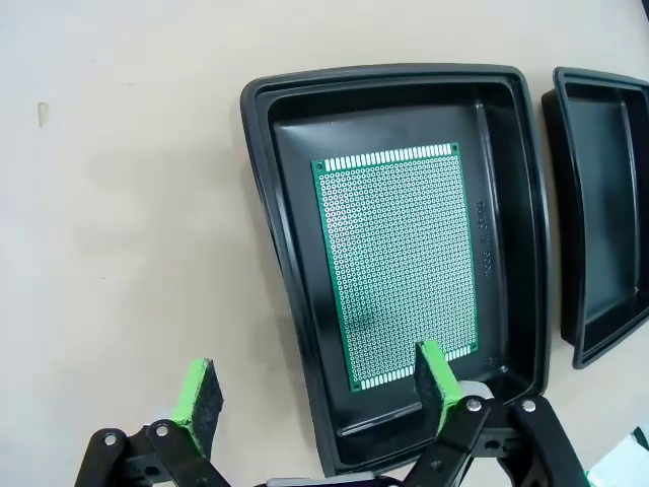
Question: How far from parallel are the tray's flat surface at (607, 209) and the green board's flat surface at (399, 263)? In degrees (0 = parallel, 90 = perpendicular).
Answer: 1 deg

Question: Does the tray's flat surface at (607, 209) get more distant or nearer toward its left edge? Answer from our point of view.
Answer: Nearer

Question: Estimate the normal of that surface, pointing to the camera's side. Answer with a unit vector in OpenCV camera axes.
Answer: x=0.20, y=0.11, z=-0.97

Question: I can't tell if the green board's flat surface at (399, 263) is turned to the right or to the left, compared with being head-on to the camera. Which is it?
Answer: To the right

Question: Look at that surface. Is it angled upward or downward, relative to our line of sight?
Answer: Downward

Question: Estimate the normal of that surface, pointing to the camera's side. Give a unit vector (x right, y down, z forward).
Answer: x=0.22, y=0.11, z=-0.97

